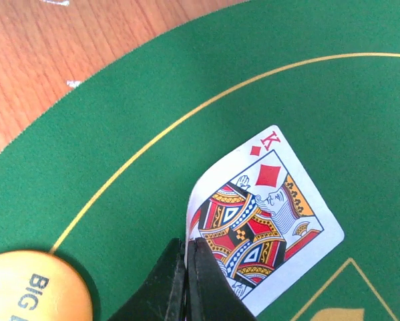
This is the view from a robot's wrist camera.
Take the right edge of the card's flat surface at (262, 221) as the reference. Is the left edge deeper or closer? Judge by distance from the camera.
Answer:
closer
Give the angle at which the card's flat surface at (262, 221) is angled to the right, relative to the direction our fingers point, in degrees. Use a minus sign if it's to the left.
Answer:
17
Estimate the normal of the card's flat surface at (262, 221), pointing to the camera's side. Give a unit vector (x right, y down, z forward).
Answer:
(0.28, -0.11, -0.95)
